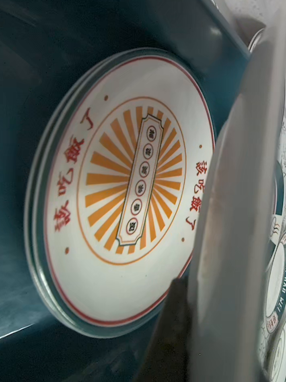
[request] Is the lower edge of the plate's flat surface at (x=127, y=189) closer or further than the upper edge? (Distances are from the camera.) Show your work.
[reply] Normal (right, down, forward): x=0.73, y=0.20, z=-0.65
Result: Further.
